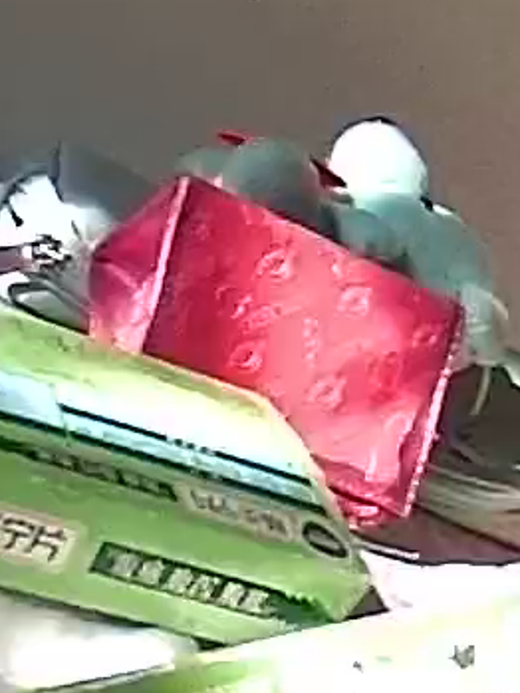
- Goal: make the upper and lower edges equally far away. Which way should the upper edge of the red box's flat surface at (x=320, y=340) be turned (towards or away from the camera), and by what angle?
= turn it 2 deg towards the camera
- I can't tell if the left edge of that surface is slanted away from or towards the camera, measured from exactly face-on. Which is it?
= towards the camera
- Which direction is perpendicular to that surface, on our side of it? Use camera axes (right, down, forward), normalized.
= (0.50, -0.02, -0.87)
